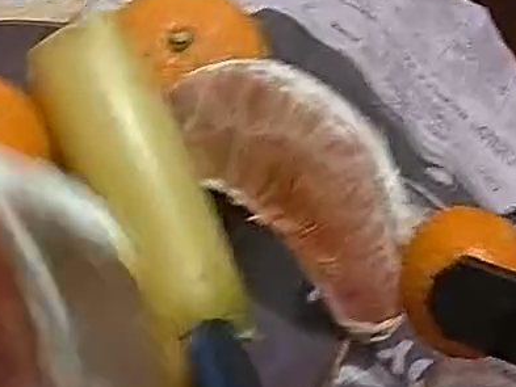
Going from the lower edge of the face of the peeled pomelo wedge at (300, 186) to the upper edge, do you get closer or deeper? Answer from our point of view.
closer

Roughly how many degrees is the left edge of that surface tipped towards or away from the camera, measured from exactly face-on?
9 degrees away from the camera

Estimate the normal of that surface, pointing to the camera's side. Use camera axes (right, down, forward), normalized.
(-0.21, 0.16, -0.96)

